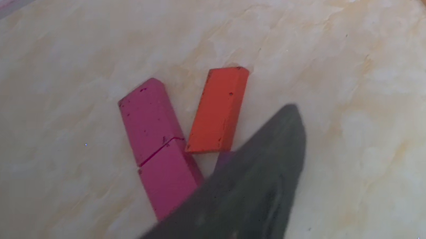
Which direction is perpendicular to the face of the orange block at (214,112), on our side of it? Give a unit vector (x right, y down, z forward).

(-0.46, -0.24, -0.85)

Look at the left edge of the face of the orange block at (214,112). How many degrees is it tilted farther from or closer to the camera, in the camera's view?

Farther by 29°

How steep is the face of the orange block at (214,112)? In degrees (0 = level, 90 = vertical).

3°

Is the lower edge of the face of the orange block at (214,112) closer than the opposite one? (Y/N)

Y

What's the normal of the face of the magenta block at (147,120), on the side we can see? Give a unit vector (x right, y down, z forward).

(-0.50, -0.23, -0.83)

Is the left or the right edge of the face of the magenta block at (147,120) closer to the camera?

Right

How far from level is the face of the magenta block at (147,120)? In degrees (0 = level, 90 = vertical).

1°

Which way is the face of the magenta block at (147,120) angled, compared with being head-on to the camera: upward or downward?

Up

